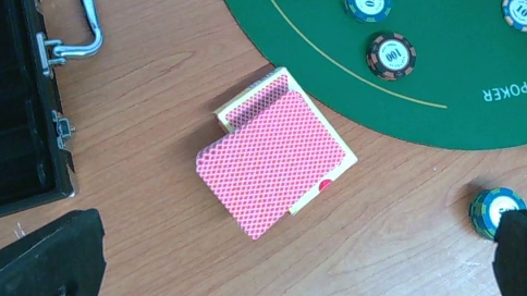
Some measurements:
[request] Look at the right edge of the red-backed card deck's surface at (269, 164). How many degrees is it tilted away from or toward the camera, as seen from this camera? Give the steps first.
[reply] Normal (right, down, forward): x=0.11, y=-0.14, z=-0.98
Result: 7 deg away
